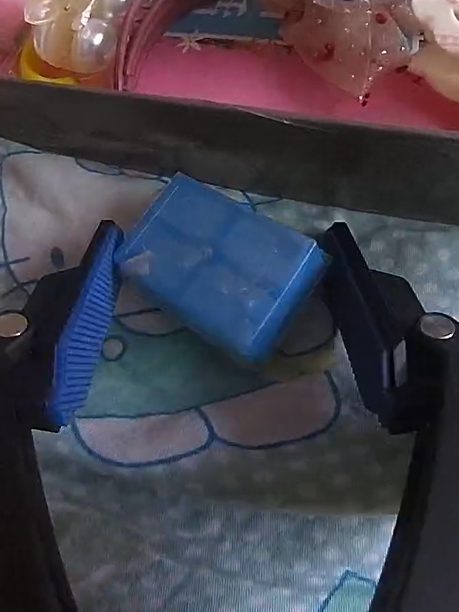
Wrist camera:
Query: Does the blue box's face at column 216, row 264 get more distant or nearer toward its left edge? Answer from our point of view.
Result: More distant.
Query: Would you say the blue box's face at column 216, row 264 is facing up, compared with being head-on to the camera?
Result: Yes.
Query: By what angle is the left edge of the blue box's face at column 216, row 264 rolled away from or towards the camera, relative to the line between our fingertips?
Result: Away from the camera by 12 degrees.
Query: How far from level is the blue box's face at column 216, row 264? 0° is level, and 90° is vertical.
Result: 5 degrees.
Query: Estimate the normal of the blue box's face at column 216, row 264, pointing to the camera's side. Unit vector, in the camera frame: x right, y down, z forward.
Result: x=-0.19, y=-0.25, z=-0.95
